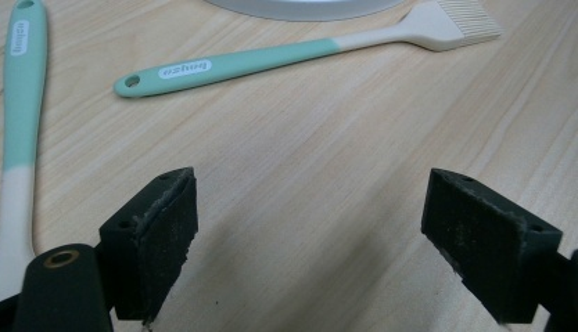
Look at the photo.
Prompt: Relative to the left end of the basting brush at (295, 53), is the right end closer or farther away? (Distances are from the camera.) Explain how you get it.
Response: Ends: right (501, 13); left (113, 89)
Axis, left to right (right, down, forward): (0.95, -0.25, 0.18)
Result: farther away

